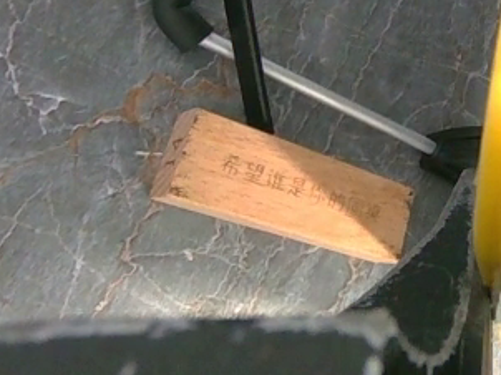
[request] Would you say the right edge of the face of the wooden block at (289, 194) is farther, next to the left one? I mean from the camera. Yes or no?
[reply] yes
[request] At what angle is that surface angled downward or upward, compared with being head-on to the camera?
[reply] downward by 1 deg
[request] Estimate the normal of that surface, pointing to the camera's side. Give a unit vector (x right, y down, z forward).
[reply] (0.40, 0.00, -0.92)
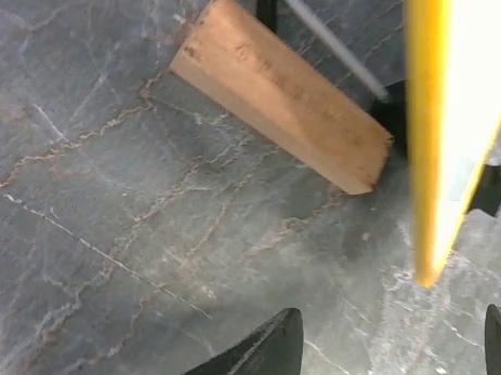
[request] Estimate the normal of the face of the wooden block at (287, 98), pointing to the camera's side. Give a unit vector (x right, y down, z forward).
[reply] (0.36, -0.07, -0.93)
